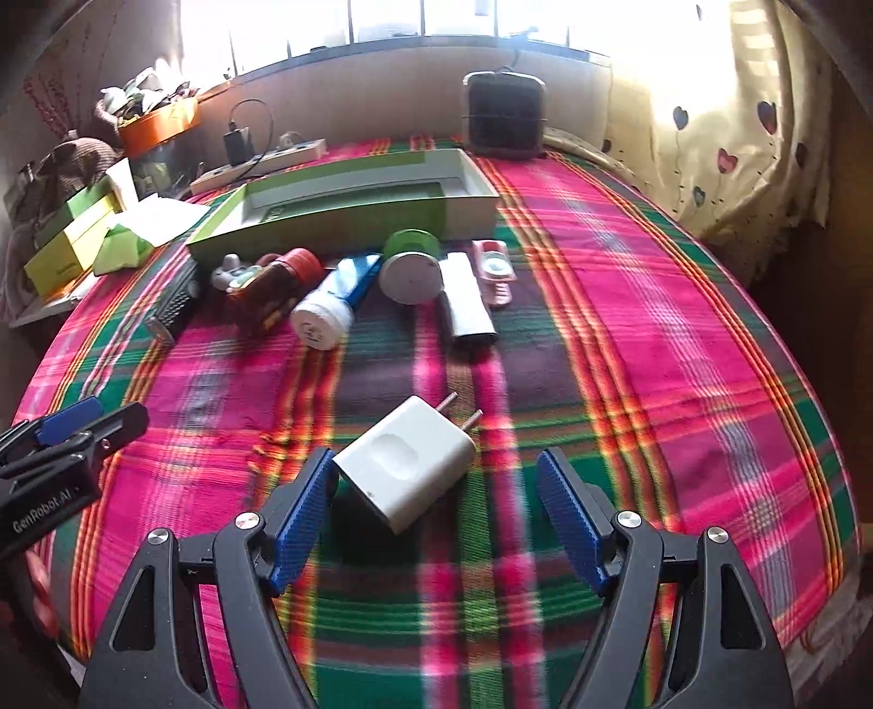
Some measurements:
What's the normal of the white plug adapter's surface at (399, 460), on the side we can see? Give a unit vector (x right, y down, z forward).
x=0.04, y=-0.66, z=-0.75
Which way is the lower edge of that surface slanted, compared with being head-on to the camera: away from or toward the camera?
Toward.
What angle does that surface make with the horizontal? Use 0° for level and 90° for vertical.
4°.
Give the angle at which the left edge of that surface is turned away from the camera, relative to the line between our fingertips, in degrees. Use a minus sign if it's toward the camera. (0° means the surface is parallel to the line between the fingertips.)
-2
